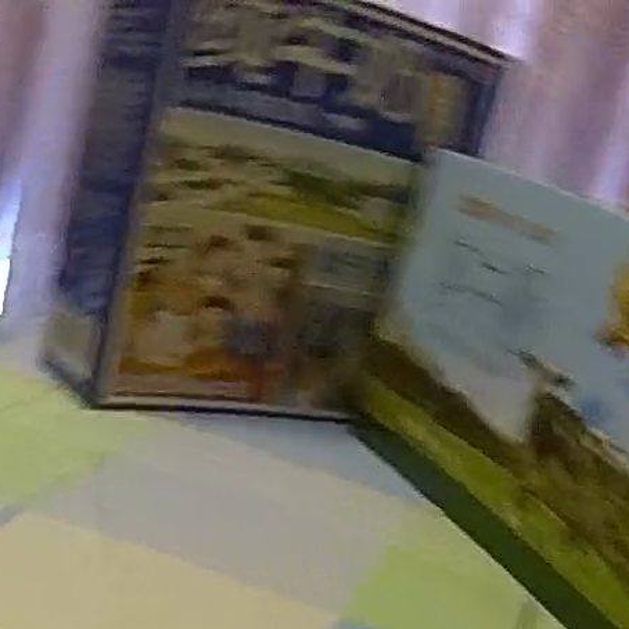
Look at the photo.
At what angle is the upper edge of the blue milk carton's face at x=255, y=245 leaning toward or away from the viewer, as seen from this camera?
Toward the viewer by 16 degrees.

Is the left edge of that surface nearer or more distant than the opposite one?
Nearer.

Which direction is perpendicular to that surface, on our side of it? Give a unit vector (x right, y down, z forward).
x=0.51, y=0.31, z=-0.80

